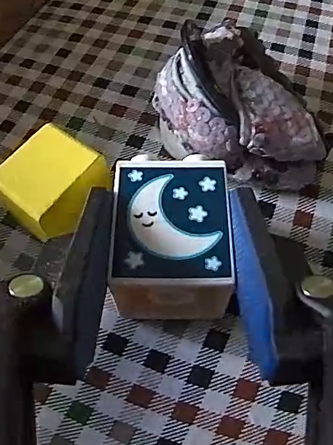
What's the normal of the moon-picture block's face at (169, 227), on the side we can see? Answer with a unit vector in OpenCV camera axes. (-0.03, -0.47, -0.88)
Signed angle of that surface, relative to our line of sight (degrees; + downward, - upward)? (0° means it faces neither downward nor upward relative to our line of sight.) -27
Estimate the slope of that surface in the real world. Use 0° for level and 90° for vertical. 2 degrees.
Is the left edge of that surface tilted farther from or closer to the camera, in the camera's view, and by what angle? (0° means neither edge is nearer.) 2 degrees farther.
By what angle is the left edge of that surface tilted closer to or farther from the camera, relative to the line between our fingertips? 2 degrees farther.
